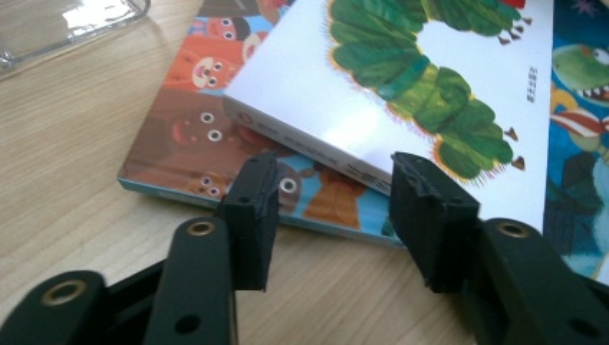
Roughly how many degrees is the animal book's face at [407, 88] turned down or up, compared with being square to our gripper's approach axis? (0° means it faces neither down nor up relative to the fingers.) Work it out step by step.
Normal (right, down, forward): [0.18, -0.38, -0.91]
Fingers: [0.00, -0.30, 0.95]
Result: 41° up

